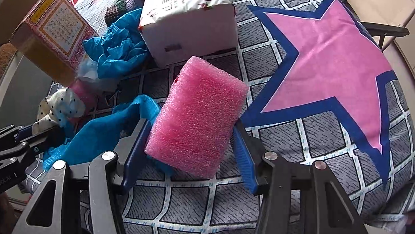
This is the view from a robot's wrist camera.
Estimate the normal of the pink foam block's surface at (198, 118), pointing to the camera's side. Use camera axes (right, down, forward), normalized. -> x=0.27, y=-0.09, z=-0.96
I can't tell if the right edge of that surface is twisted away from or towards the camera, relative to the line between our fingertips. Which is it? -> away from the camera
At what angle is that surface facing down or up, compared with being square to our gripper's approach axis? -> up by 33°
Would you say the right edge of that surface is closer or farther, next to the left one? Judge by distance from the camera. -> farther
